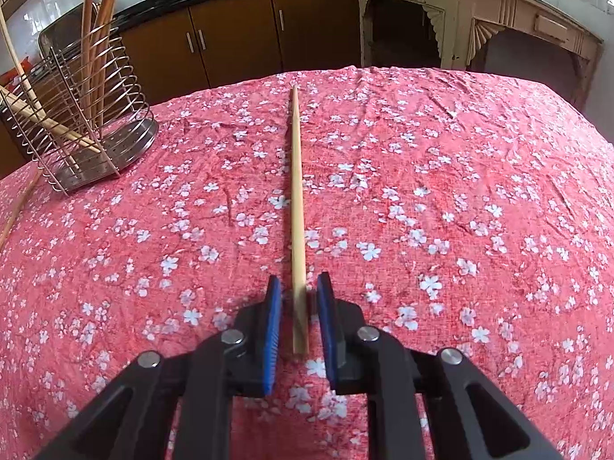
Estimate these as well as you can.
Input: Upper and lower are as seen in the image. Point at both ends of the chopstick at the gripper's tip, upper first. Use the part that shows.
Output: (295,86) and (300,354)
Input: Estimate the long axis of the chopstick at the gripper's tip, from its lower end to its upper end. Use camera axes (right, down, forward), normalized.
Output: (-0.04, -0.79, 0.61)
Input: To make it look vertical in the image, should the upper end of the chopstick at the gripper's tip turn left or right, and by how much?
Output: turn it right by 1 degree
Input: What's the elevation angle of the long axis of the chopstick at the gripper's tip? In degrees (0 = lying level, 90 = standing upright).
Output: 0 degrees
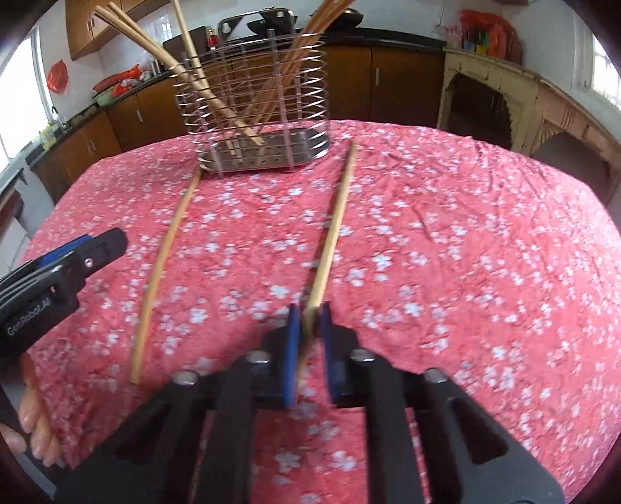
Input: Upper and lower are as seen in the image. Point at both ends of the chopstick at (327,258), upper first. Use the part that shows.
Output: (355,141) and (295,375)
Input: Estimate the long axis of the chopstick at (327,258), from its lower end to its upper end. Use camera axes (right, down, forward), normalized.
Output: (0.24, -0.77, 0.59)
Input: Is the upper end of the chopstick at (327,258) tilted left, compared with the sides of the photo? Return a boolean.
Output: false
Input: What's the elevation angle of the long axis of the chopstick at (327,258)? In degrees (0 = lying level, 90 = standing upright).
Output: 0 degrees
